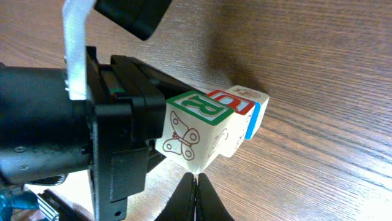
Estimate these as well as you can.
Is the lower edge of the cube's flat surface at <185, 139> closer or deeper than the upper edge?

deeper

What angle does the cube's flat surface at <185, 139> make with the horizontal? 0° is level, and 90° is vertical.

6 degrees

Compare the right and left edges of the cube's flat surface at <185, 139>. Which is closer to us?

right

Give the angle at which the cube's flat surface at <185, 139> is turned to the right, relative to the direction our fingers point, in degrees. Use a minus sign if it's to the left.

-32

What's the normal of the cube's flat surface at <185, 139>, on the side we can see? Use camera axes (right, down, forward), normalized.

(-0.52, 0.18, -0.83)

